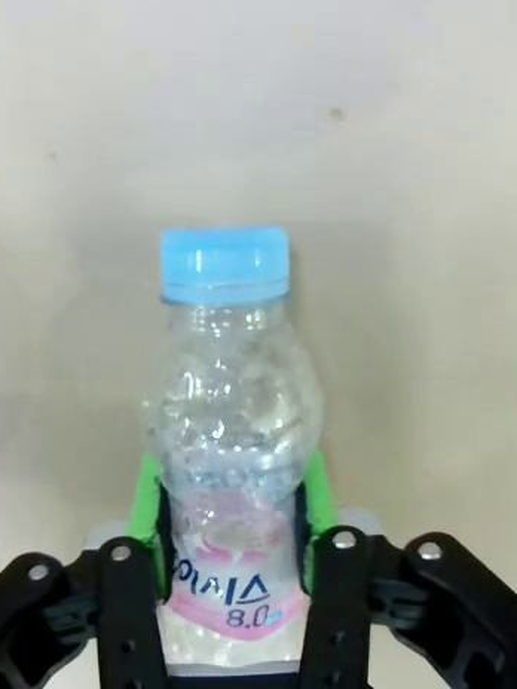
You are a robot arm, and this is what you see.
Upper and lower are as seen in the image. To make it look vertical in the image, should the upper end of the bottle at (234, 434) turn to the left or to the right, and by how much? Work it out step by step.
Ends: upper (231, 228); lower (235, 640)
Result: Turn it 1° to the right
